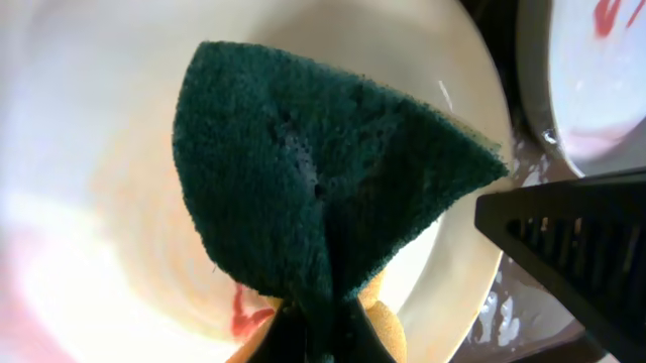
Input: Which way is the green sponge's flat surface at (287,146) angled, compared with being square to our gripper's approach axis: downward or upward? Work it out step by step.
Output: Normal (right, down, forward): x=0.00, y=0.00, z=-1.00
Fingers: x=0.00, y=-0.44, z=0.90
Result: Up
